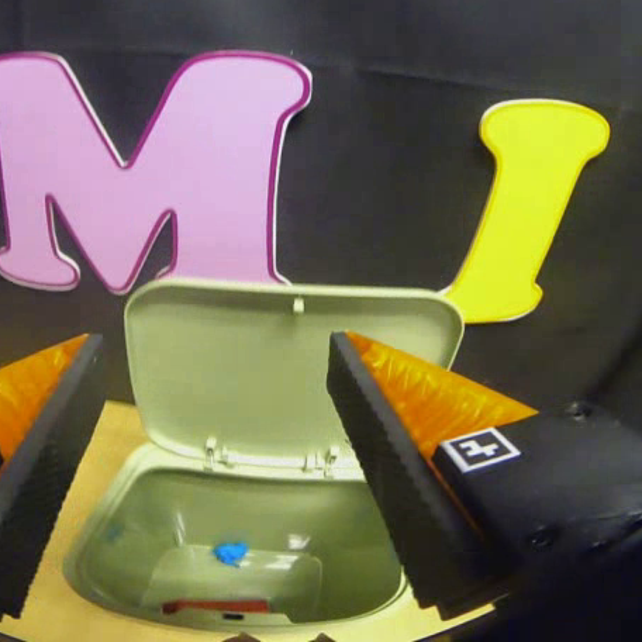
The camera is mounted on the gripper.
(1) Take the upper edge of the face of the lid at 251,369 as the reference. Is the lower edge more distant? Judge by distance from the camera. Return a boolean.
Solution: True
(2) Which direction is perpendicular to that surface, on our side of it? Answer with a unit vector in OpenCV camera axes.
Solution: (0.04, 0.53, -0.84)
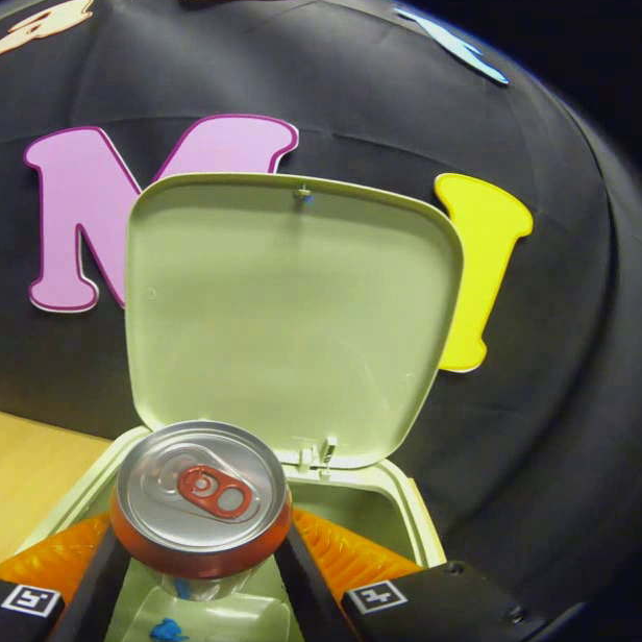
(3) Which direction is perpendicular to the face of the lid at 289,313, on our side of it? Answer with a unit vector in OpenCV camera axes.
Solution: (0.11, 0.20, -0.97)
